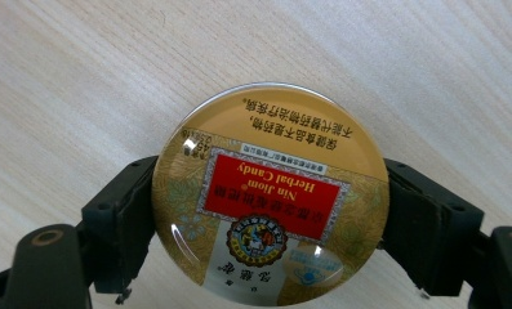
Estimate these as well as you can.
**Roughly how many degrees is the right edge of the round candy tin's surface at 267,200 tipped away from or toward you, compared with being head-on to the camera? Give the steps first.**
Normal (right, down, forward): (0.01, 0.21, -0.98)
Result: 3 deg away from me

